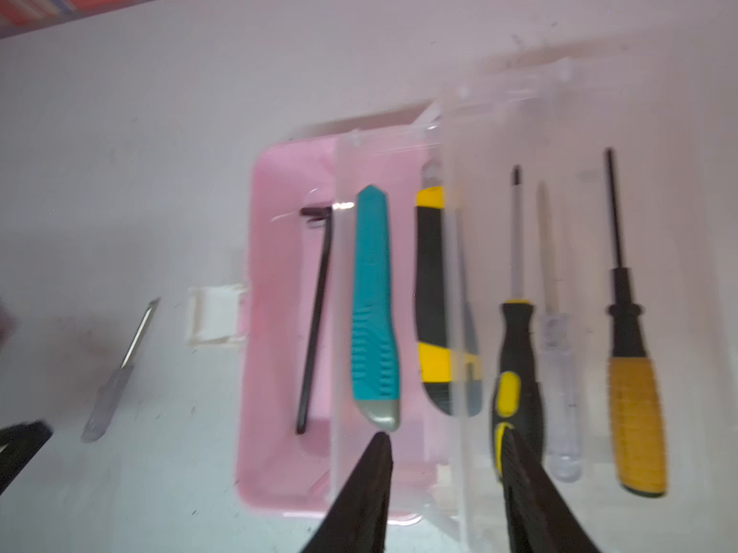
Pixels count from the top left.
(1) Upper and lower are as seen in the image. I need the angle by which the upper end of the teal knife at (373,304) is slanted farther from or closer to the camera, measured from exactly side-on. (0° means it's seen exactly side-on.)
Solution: 8° farther
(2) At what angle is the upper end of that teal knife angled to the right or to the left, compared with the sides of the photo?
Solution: 1° left
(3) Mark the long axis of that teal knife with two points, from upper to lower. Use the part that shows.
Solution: (371,185) and (375,434)
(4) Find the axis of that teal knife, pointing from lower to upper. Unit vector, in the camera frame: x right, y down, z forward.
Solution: (-0.02, -0.98, 0.20)
